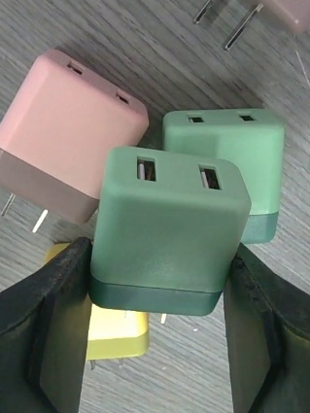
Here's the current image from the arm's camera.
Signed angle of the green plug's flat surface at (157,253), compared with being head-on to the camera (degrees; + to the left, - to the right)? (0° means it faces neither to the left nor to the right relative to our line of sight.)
-2
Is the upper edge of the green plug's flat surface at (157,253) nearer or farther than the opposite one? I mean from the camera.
Nearer.
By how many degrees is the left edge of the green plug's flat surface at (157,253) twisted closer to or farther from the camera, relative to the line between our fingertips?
2° closer.
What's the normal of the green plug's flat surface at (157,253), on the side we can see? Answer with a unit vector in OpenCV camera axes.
[0.02, 0.59, -0.81]
